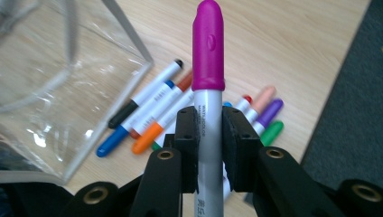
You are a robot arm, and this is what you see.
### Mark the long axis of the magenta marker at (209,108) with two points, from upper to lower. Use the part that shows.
(207,0) and (211,216)

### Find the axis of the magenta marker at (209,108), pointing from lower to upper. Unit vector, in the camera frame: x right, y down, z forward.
x=-0.01, y=-1.00, z=0.09

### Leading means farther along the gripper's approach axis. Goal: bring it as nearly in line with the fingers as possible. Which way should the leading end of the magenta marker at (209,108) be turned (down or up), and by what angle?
Turn it down by 67°

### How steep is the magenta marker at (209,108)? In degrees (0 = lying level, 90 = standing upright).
13°

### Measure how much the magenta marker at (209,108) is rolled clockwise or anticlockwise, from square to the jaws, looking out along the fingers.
Anticlockwise by 1°

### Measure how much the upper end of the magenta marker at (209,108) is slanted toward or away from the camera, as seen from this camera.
Away by 7°

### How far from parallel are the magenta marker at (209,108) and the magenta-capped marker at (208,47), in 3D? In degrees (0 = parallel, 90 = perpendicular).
4°

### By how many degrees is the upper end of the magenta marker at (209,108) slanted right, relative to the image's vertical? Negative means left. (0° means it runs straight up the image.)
-1

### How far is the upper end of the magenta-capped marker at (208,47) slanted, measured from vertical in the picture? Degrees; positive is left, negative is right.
-2

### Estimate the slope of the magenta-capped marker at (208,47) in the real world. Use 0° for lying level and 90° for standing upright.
16°

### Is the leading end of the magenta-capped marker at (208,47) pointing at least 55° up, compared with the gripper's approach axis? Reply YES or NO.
YES

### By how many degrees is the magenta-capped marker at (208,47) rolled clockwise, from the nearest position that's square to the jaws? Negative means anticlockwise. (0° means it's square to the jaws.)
2

